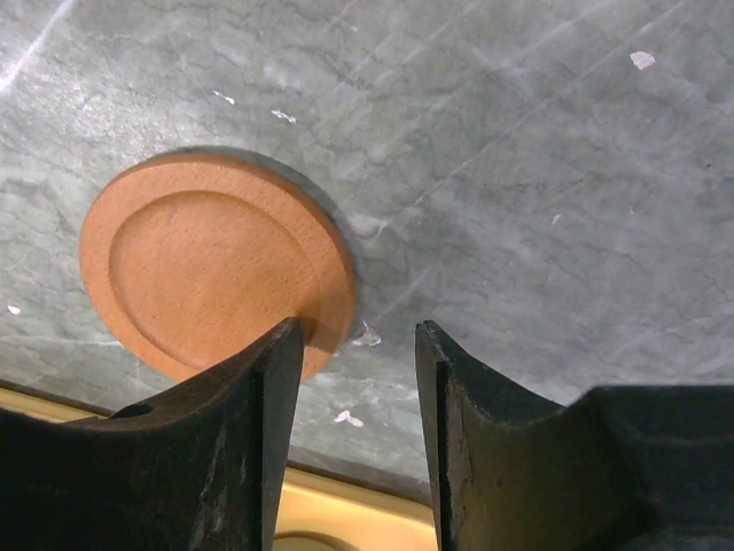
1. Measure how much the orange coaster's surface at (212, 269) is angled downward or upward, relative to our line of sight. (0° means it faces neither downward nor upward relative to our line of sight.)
Down by 32 degrees.
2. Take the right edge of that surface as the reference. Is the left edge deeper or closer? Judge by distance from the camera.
Deeper.
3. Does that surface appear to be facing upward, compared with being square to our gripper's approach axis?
Yes.
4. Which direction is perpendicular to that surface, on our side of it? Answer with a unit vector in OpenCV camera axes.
(-0.09, 0.50, -0.86)
